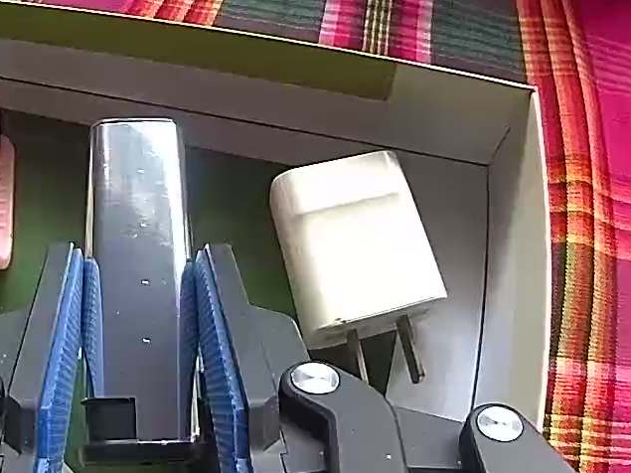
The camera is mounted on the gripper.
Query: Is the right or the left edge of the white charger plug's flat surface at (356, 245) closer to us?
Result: Left.
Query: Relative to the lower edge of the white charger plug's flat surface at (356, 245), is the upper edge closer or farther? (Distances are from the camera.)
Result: Farther.
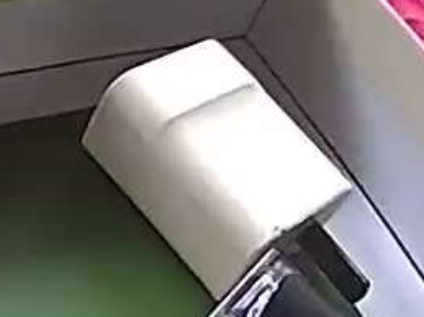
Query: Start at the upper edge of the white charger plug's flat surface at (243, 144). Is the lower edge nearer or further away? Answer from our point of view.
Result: Nearer.
